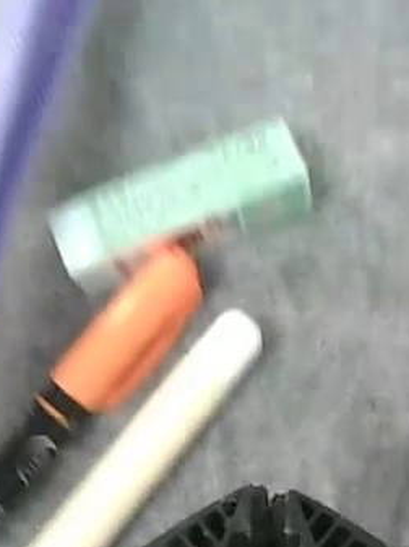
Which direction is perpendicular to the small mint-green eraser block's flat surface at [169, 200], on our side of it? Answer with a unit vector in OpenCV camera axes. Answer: [-0.19, -0.36, -0.91]
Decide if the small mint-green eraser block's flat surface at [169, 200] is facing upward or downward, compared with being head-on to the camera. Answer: Upward
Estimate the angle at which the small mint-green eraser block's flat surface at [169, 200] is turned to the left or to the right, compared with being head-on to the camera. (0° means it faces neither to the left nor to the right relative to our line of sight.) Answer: 15° to the left
